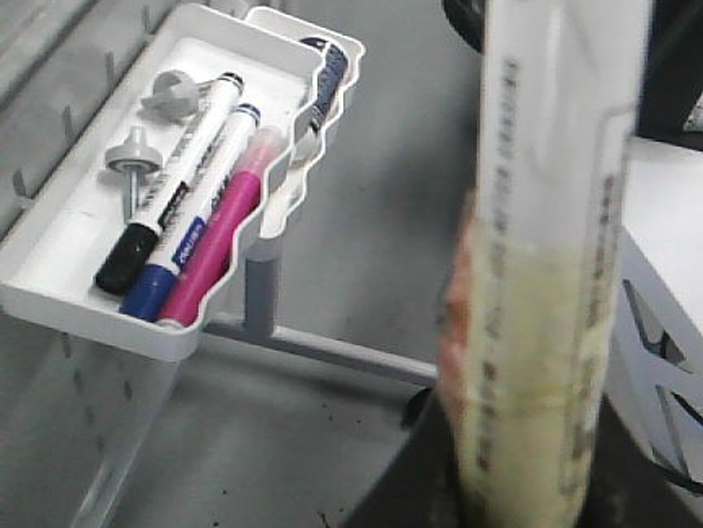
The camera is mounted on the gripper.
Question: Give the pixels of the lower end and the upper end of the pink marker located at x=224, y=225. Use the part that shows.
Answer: x=173, y=328 and x=273, y=127

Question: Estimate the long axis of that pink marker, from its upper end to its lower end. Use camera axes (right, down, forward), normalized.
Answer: (-0.25, 0.76, -0.60)

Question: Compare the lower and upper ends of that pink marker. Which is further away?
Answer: upper

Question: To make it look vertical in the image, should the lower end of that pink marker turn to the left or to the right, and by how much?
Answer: turn it right by 27°

